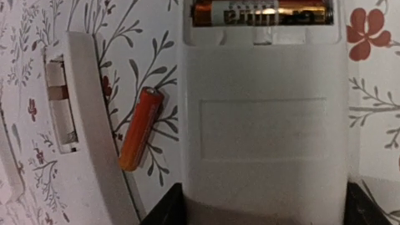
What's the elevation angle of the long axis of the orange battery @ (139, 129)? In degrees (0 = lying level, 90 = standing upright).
1 degree
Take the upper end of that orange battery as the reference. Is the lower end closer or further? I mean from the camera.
further
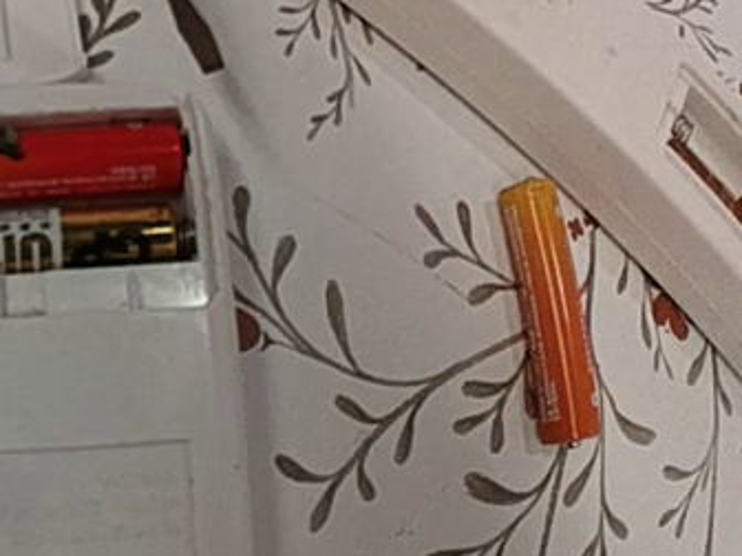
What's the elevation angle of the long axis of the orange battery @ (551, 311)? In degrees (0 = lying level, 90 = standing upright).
0 degrees
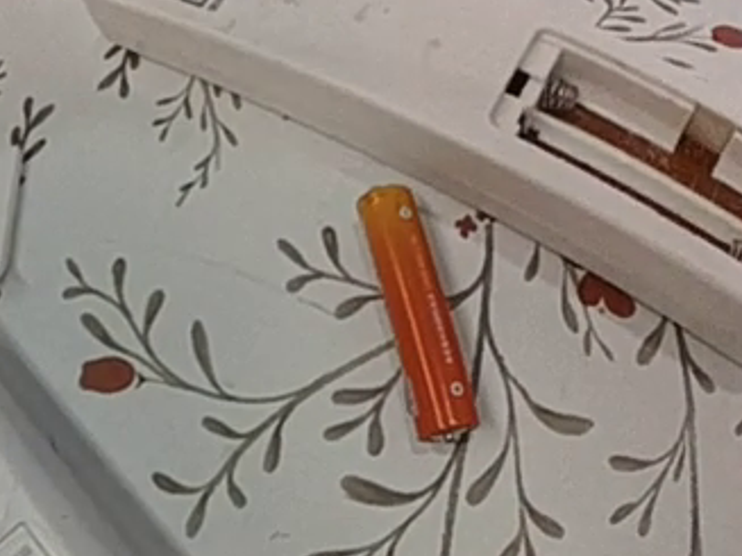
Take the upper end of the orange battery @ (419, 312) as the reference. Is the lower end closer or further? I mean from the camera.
closer
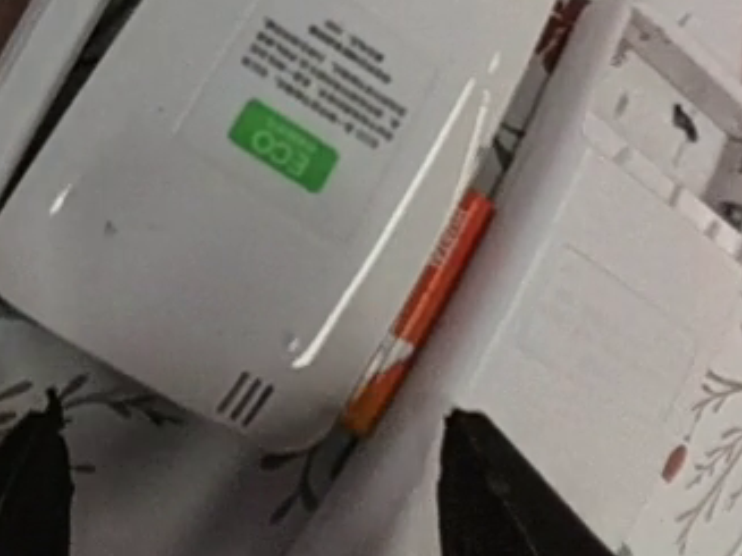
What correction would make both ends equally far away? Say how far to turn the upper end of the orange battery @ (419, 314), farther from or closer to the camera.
turn it 5 degrees closer to the camera
